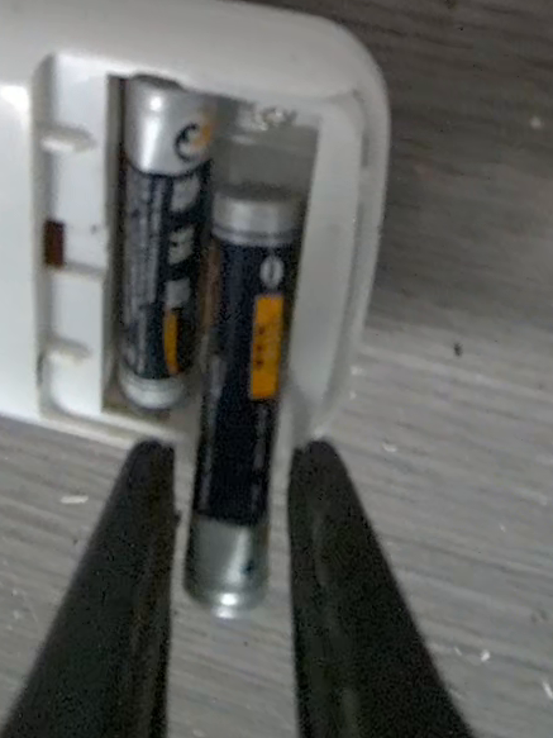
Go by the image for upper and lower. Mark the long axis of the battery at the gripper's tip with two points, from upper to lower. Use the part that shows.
262,186 and 217,613

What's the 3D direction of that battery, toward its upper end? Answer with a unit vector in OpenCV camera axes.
x=0.11, y=-0.86, z=-0.50

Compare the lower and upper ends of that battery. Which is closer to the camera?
upper

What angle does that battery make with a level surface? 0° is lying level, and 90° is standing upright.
17 degrees

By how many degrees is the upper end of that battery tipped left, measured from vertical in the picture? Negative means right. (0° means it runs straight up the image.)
-6

